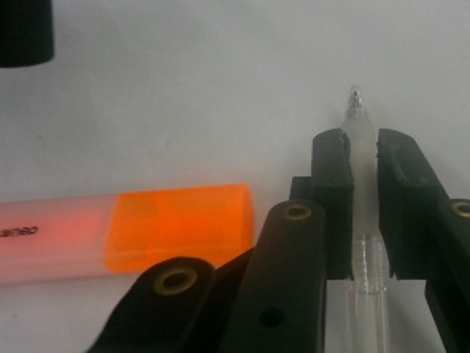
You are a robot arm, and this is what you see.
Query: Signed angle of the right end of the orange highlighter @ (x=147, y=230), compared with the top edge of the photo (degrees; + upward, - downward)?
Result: 6
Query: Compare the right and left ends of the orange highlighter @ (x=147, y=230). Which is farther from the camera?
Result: The left end.
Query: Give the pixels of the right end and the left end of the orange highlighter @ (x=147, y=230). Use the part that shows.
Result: (x=253, y=218) and (x=0, y=247)
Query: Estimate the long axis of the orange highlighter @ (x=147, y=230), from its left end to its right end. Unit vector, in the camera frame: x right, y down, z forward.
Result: (0.96, -0.10, -0.25)
